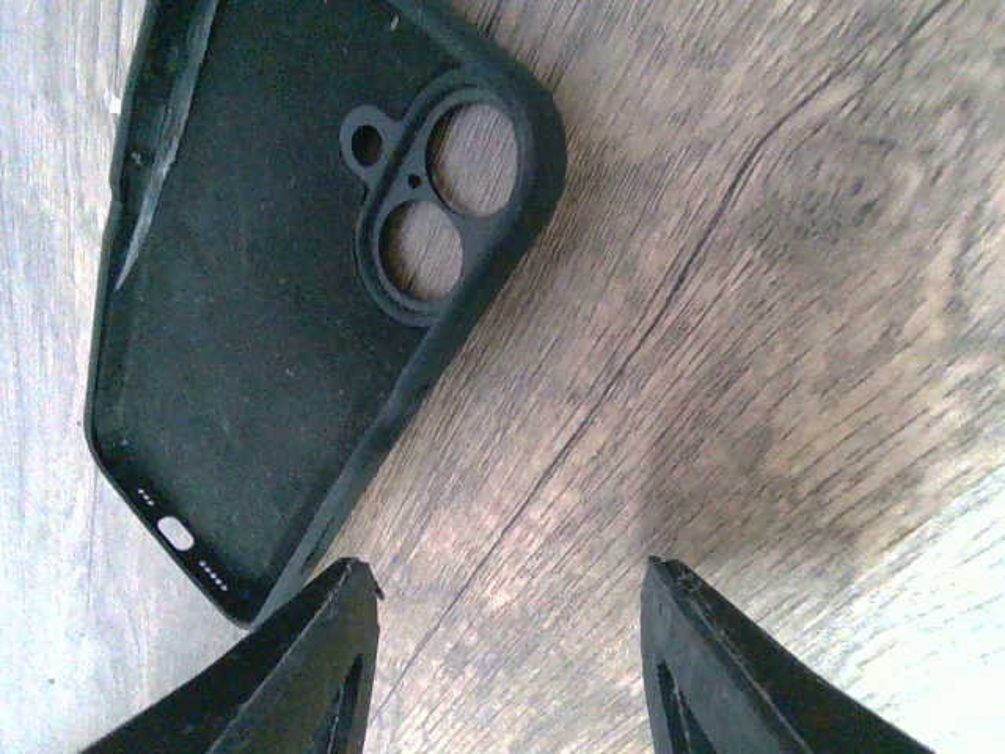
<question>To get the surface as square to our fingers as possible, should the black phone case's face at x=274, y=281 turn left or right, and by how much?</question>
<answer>turn it 30 deg right</answer>
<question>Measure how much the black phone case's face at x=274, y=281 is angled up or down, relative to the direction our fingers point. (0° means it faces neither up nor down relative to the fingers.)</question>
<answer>7 deg up</answer>
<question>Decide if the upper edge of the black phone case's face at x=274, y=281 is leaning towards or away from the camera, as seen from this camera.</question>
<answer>towards</answer>
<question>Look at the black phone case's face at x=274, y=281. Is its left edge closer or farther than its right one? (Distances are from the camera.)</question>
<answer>farther</answer>
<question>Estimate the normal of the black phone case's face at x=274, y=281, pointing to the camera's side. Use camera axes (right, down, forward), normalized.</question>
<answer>x=-0.50, y=0.27, z=-0.82</answer>
